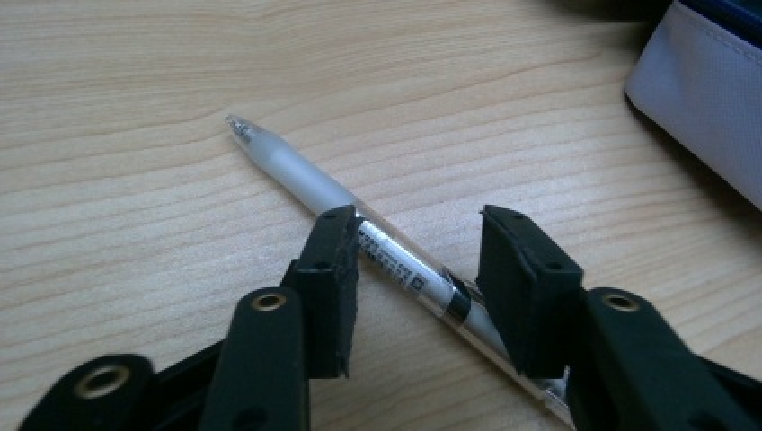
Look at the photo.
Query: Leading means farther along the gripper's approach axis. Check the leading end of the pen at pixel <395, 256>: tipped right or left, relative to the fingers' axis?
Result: left
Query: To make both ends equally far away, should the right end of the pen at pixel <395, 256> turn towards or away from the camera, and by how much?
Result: turn it 12° away from the camera
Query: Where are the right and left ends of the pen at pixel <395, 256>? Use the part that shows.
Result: <577, 416> and <232, 111>
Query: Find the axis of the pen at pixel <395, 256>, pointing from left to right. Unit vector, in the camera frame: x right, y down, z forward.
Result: [0.73, 0.63, -0.25]
